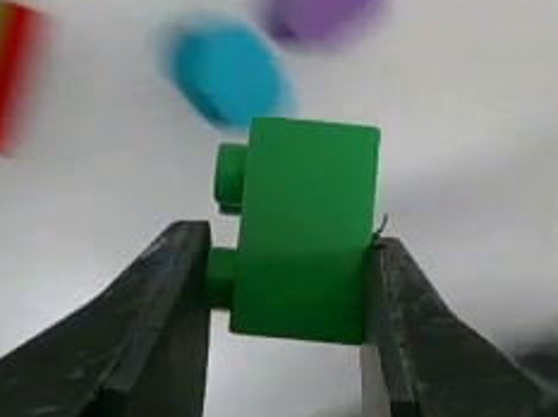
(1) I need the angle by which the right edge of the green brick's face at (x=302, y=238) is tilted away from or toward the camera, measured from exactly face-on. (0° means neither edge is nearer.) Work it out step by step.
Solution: Normal (right, down, forward): [0.00, -0.08, -1.00]
Result: Away from the camera by 2 degrees
